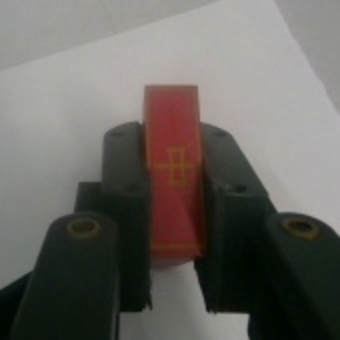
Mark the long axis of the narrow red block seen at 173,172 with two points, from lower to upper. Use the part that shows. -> 178,264 and 169,84
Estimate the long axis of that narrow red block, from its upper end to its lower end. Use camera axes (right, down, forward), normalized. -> [0.04, 0.95, -0.31]
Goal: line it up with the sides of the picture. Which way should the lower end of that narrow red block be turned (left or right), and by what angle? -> Turn it left by 3 deg.
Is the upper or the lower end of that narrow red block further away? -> Upper.
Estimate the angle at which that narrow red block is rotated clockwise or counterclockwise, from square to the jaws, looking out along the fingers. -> 0 deg.
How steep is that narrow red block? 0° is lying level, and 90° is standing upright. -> 3 deg.
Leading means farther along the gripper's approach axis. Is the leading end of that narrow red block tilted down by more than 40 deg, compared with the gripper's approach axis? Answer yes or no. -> No.
